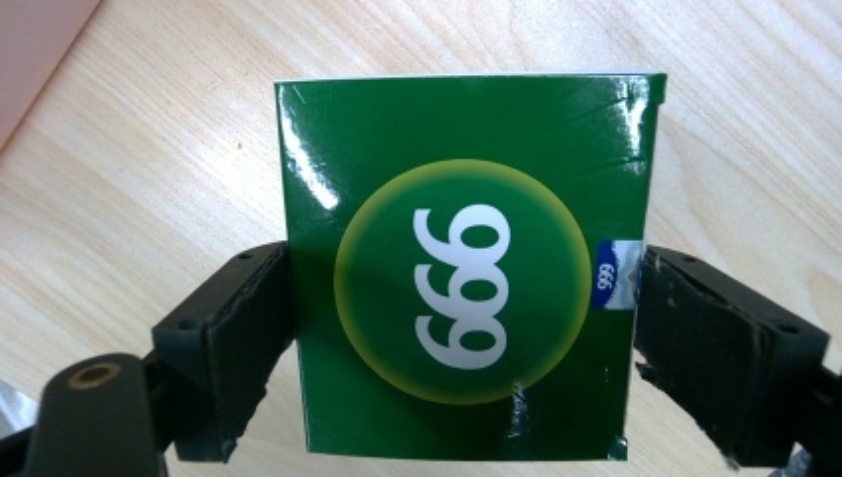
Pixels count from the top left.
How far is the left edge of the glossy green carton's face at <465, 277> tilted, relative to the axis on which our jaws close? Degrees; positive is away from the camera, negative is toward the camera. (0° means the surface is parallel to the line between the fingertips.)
4
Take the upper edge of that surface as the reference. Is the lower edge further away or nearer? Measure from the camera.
Further away
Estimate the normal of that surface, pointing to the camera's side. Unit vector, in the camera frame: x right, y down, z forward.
x=-0.06, y=0.23, z=-0.97
